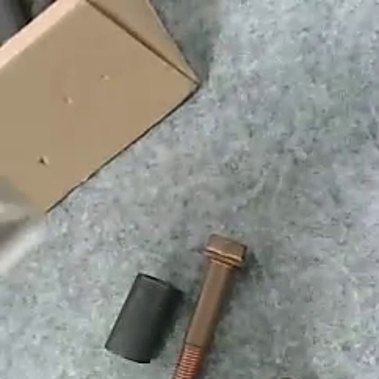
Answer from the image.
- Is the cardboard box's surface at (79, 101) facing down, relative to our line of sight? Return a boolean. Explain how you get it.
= Normal (right, down, forward): [0.40, 0.74, -0.54]
Result: true
